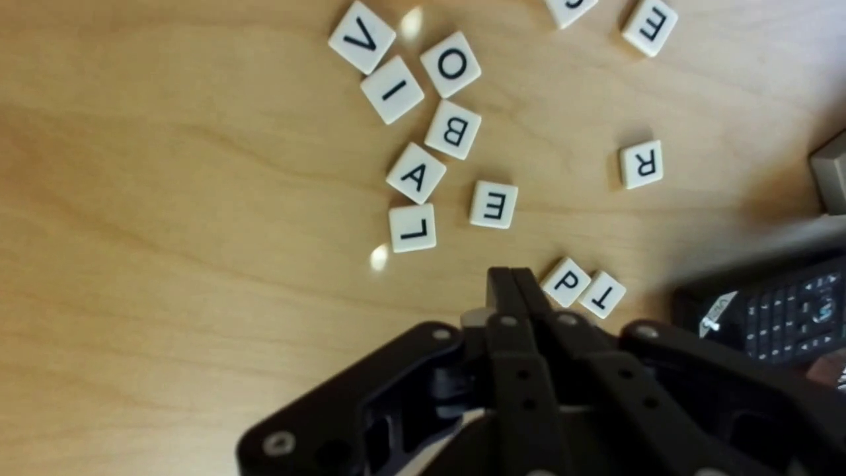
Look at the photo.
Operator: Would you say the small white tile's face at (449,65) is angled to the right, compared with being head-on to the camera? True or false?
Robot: true
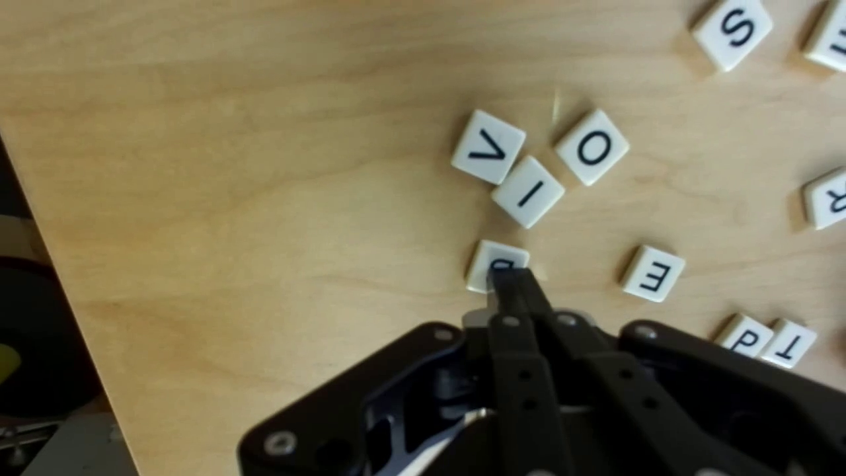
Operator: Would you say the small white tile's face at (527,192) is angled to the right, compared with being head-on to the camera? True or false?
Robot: true
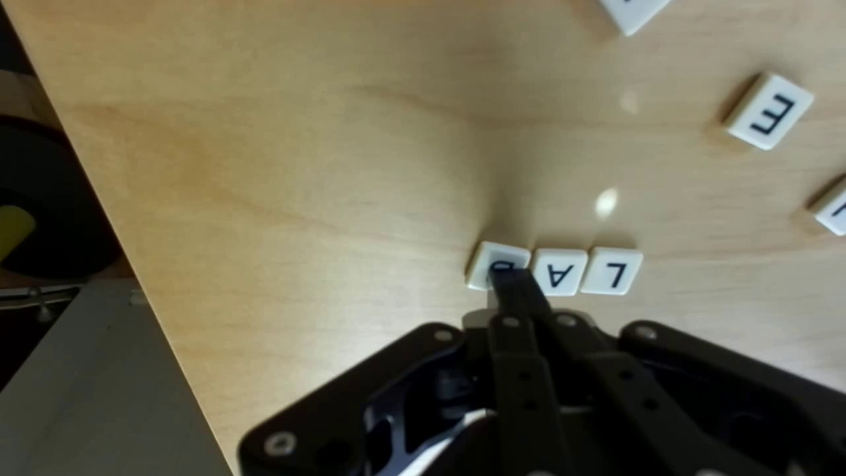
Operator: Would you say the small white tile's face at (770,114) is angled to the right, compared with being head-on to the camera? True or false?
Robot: true
